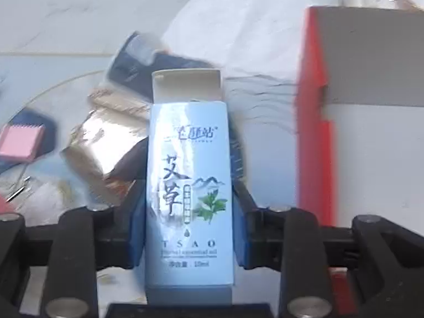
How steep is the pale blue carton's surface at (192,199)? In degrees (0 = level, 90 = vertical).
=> 12 degrees
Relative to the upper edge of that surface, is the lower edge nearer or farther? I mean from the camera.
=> Nearer
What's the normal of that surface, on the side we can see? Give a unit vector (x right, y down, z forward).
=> [0.02, -0.38, -0.92]
